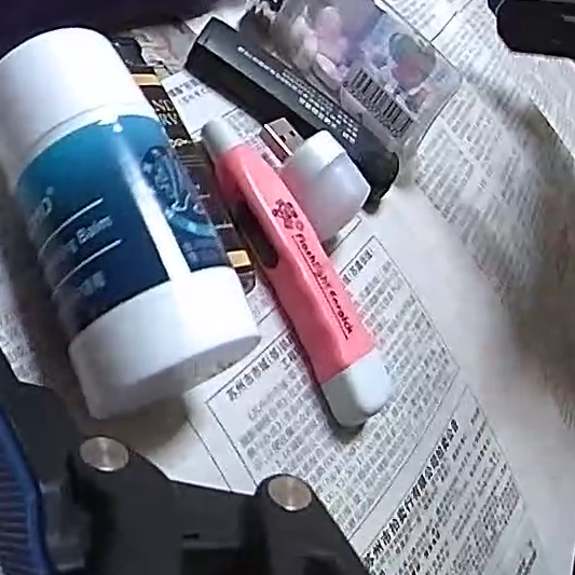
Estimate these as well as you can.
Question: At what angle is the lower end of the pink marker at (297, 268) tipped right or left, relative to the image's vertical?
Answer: 25° right

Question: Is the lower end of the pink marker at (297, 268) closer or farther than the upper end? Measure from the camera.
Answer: Closer

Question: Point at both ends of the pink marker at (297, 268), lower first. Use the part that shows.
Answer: (361, 425) and (215, 117)

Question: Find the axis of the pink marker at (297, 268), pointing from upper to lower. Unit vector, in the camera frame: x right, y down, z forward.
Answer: [0.47, 0.87, -0.14]

